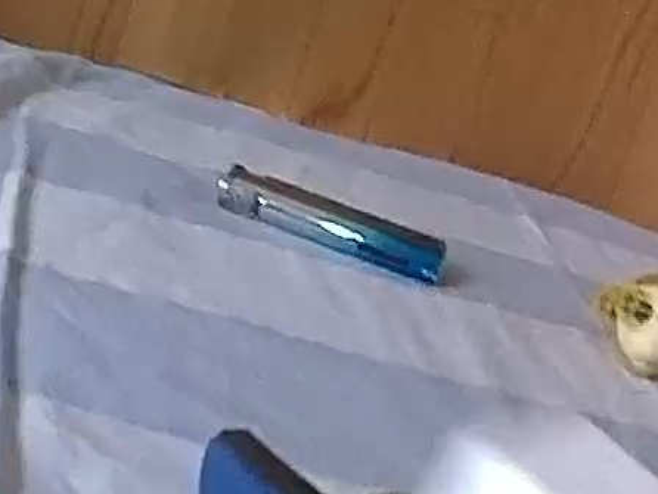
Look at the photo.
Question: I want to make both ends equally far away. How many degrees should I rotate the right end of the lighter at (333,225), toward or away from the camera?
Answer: Turn it away from the camera by 8 degrees.

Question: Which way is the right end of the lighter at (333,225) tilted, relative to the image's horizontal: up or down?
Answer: Down.

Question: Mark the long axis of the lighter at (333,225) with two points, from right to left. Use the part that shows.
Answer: (448,271) and (217,180)

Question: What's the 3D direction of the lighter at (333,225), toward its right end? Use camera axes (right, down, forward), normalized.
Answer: (0.92, 0.36, -0.13)

